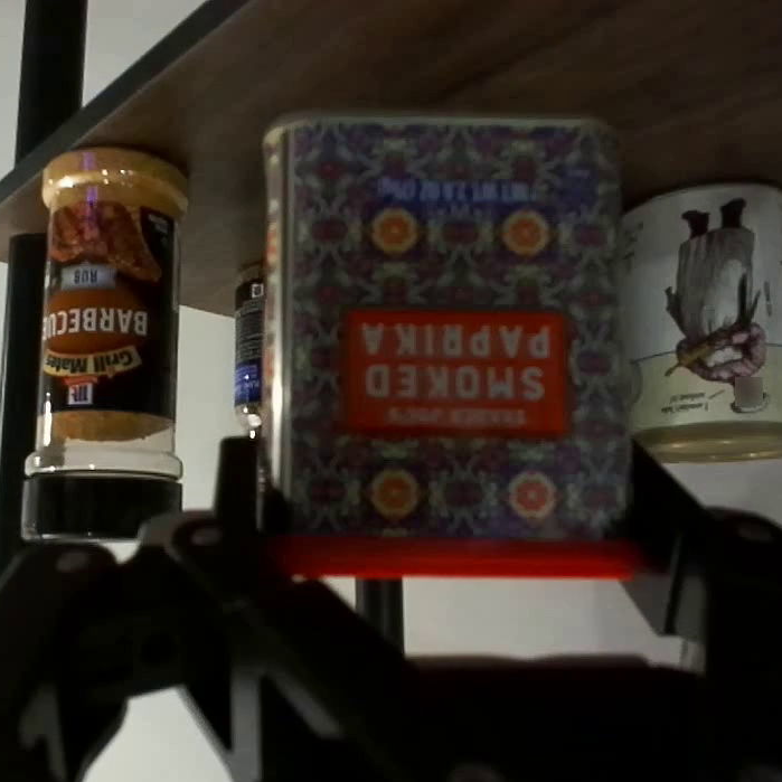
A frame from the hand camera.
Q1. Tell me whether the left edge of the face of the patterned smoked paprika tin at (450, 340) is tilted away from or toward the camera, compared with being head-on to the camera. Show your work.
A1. Normal (right, down, forward): x=0.15, y=-0.12, z=-0.98
Result: toward

